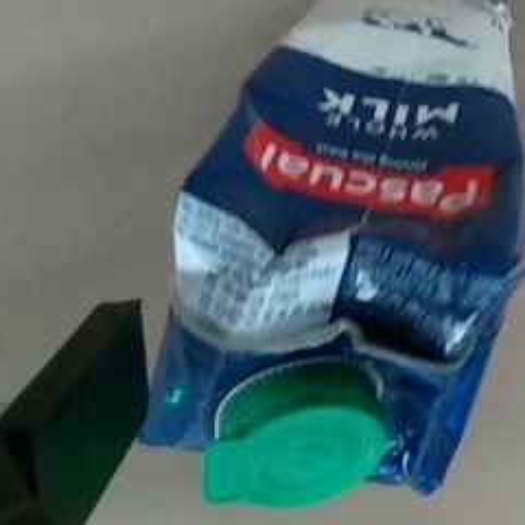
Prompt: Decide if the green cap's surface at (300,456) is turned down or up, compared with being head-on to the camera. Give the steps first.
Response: Normal (right, down, forward): x=-0.14, y=0.51, z=-0.85
Result: down

